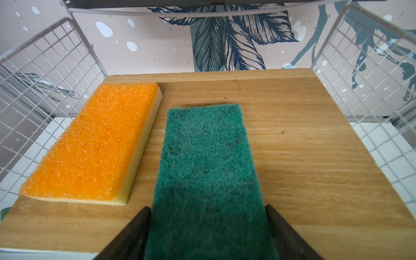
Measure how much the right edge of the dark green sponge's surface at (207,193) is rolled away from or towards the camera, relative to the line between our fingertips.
3° towards the camera
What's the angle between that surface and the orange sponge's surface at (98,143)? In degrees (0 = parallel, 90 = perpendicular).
1°
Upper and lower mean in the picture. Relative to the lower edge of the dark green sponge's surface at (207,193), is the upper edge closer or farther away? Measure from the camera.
Farther away
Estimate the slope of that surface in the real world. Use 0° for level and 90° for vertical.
0°
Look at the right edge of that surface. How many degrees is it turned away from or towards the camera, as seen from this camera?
3° towards the camera
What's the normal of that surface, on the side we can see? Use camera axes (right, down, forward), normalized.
x=-0.05, y=-0.60, z=-0.80
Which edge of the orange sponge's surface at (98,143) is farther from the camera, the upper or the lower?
The upper edge
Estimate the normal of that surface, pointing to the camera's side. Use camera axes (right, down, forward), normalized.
x=-0.06, y=-0.58, z=-0.81
